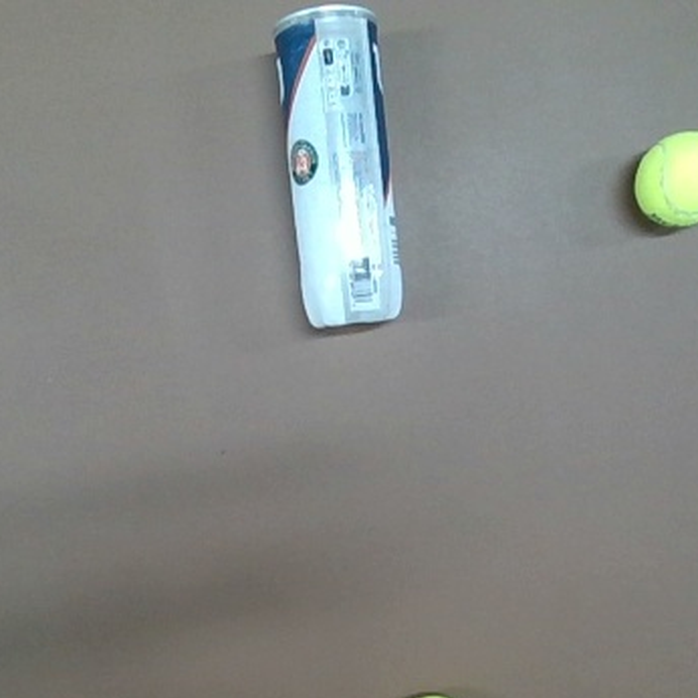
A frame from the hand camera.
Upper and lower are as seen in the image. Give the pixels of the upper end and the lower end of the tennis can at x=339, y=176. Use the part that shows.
x=323, y=5 and x=353, y=326
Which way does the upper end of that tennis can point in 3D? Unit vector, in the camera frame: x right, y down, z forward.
x=-0.10, y=-0.99, z=-0.04
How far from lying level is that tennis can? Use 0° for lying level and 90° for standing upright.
0°
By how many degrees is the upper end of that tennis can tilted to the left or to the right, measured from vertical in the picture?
to the left by 5°
